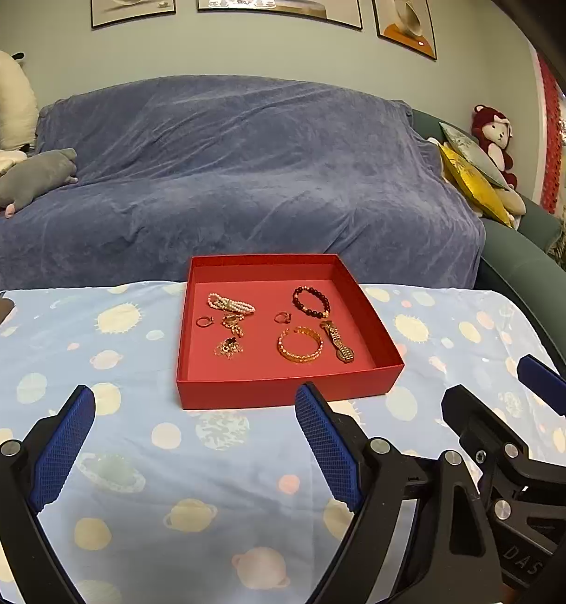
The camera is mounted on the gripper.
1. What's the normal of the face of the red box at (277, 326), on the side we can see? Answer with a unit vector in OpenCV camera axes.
(0.11, -0.79, -0.60)
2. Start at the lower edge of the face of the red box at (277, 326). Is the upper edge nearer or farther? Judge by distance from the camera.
farther
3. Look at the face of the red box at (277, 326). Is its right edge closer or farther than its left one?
farther
